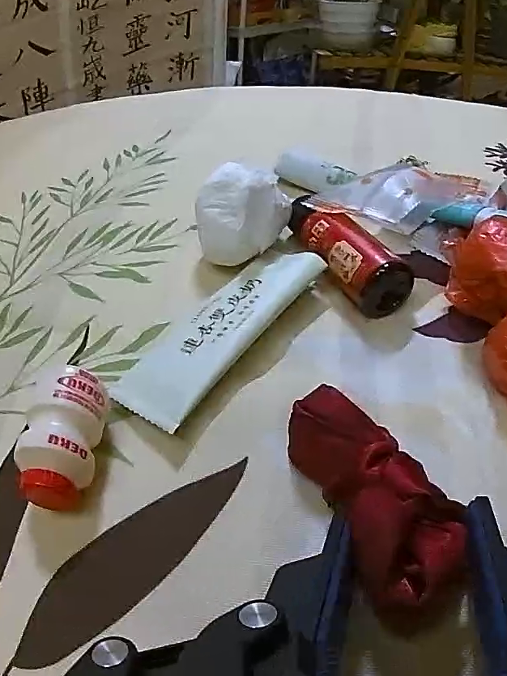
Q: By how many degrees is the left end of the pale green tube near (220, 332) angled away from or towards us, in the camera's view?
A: Towards by 26°
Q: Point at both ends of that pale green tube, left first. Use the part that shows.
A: (132, 421) and (313, 249)
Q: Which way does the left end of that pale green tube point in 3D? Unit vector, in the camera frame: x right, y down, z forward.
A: (-0.64, 0.62, -0.44)
